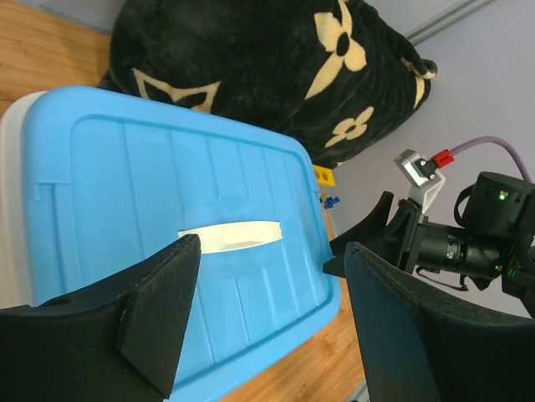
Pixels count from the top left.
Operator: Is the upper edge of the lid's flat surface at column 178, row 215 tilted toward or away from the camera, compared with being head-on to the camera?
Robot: away
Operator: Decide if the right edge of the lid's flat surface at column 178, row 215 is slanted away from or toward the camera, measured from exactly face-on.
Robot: away
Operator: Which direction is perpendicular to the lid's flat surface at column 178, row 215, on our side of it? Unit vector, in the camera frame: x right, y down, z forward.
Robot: [0.74, -0.30, -0.60]
